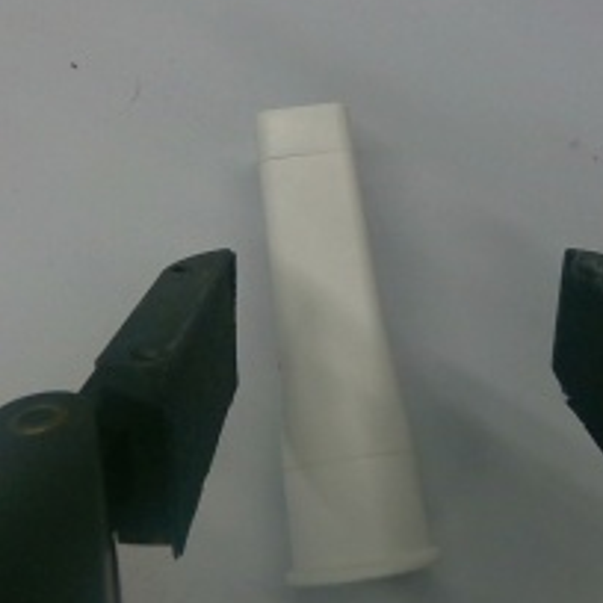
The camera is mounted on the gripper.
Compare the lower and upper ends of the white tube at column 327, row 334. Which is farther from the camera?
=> The upper end
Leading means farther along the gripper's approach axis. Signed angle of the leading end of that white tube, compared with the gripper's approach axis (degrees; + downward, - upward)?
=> -52
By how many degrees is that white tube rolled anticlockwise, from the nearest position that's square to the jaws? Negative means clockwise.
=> 9
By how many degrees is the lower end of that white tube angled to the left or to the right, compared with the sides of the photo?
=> To the right by 7 degrees
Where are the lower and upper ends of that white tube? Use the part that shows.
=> column 356, row 580 and column 301, row 106
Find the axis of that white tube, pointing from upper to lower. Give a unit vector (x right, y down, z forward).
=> x=0.10, y=0.95, z=-0.29
